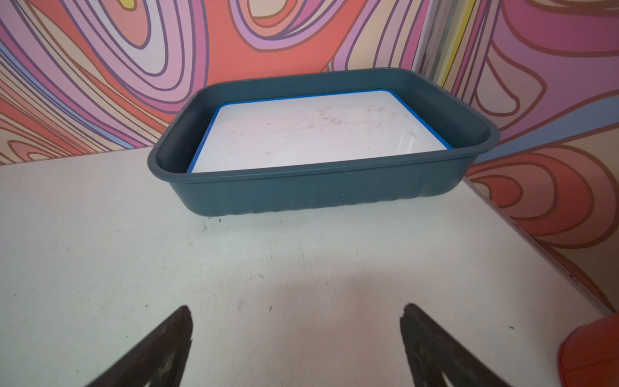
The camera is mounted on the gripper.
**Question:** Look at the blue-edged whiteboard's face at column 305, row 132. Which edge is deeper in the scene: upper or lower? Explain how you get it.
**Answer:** Normal (right, down, forward): (-0.02, -0.73, -0.69)
Result: Upper.

